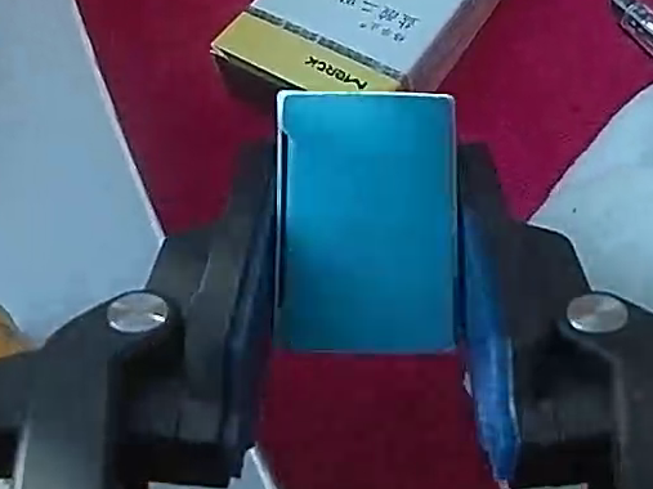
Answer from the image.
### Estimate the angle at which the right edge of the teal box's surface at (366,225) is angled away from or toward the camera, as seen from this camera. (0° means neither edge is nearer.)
0 degrees.

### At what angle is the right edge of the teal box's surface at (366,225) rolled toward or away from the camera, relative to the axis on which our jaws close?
1 degree toward the camera.

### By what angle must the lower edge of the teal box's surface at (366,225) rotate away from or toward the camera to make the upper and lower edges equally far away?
Turn it 5 degrees toward the camera.

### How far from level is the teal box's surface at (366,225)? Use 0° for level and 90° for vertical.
35 degrees.

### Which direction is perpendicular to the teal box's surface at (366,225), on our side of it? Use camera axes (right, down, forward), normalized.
x=-0.04, y=0.11, z=-0.99

